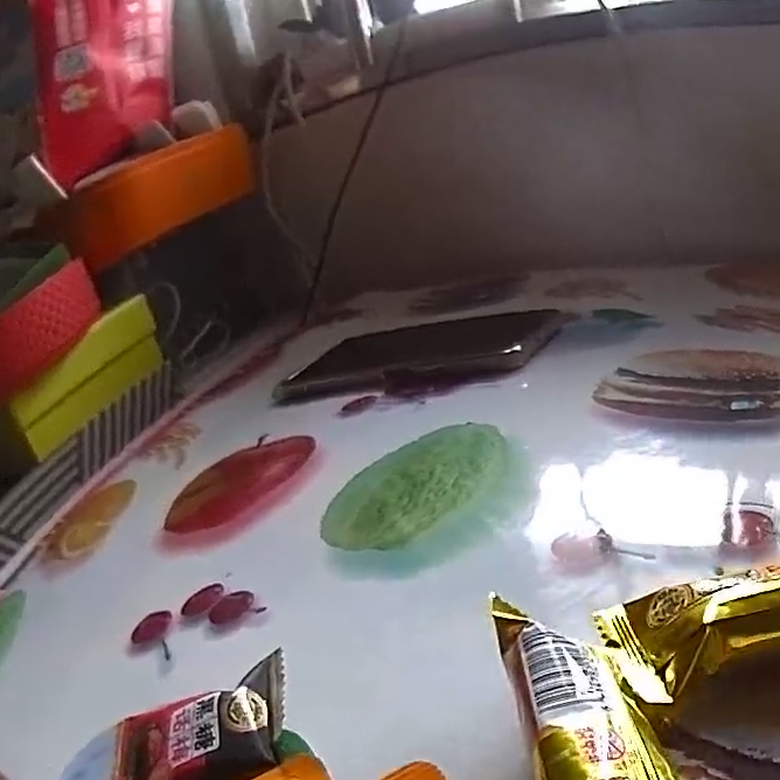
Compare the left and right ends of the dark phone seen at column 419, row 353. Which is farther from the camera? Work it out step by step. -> Ends: left column 271, row 388; right column 569, row 330
Axis, right to left (right, down, forward): [-0.86, 0.14, 0.50]
Result: Left
